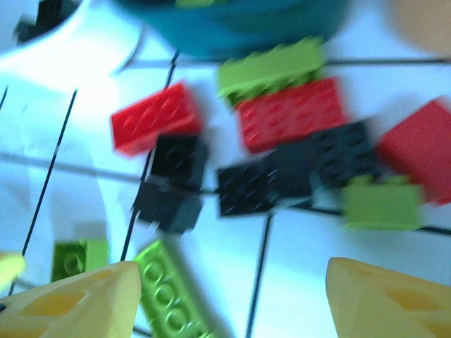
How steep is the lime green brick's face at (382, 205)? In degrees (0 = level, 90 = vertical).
0 degrees

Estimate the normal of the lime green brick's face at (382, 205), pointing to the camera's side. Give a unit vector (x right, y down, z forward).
(-0.32, -0.24, -0.92)

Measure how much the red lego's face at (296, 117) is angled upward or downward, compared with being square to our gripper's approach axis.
upward by 38 degrees

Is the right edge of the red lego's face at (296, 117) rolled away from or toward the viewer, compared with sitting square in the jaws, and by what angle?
toward the viewer by 16 degrees

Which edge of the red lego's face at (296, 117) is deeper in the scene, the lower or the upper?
the upper edge

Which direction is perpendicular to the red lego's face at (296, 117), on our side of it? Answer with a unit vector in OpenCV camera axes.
(-0.29, -0.20, -0.94)

